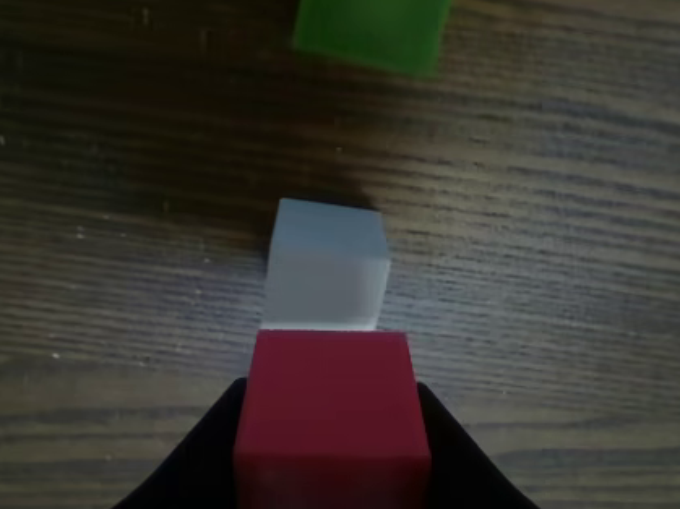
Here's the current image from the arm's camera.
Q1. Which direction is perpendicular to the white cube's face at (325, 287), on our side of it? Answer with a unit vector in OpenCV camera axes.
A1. [-0.02, 0.41, -0.91]

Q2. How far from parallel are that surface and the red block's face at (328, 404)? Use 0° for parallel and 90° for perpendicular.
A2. 81°.

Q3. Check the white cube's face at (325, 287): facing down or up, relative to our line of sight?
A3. Down.

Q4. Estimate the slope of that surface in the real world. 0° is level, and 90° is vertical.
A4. 4°.

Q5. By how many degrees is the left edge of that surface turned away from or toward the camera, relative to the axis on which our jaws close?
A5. 1° toward.

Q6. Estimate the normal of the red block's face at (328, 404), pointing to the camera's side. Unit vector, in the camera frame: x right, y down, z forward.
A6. [0.05, -0.83, -0.55]

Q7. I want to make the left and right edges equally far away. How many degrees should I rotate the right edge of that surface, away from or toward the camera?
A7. Turn it 3° toward the camera.

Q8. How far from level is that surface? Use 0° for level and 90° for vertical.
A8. 84°.

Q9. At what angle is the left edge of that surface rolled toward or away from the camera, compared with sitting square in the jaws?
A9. 3° toward.

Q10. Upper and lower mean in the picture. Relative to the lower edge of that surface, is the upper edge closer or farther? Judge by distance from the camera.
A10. Farther.

